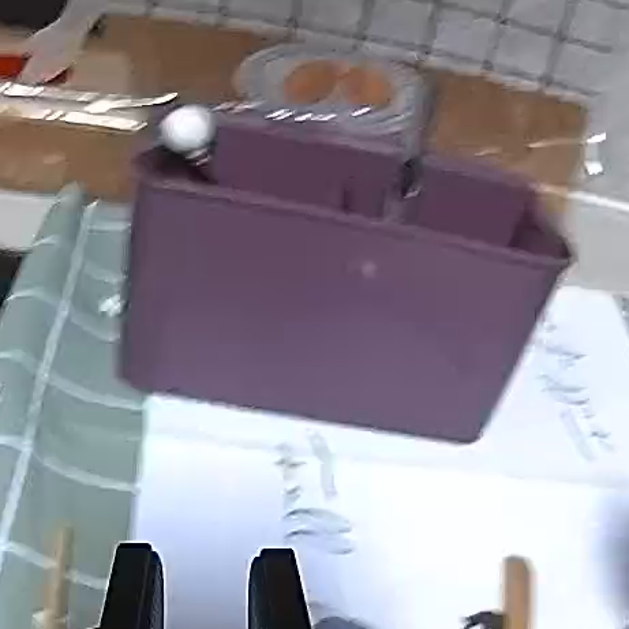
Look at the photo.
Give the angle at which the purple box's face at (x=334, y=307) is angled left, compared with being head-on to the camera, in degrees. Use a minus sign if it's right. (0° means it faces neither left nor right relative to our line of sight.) -3
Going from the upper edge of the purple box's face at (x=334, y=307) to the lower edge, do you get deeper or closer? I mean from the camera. Deeper.
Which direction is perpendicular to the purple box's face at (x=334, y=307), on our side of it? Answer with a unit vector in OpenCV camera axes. x=0.03, y=0.57, z=-0.82
